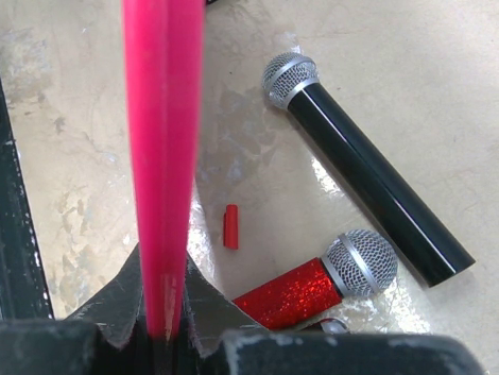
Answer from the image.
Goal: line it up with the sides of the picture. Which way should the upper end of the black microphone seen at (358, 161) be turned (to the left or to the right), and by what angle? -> turn it right by 40°
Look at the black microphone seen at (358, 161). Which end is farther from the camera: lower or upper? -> upper
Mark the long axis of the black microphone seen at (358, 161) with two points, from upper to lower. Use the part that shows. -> (273, 59) and (451, 275)
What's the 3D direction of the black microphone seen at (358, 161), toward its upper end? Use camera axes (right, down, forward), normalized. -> [-0.53, -0.79, 0.32]
